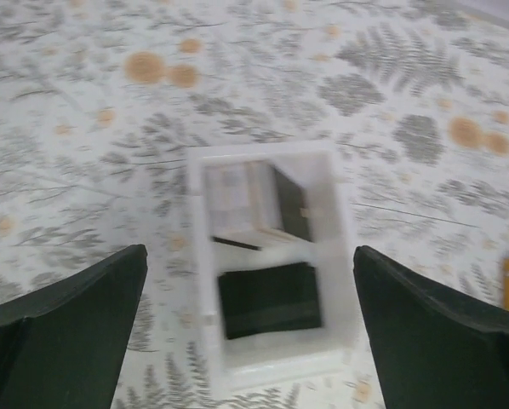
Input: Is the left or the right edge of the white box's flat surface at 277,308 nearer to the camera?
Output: The left edge.
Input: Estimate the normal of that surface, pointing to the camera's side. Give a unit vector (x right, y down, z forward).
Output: [0.14, -0.28, -0.95]
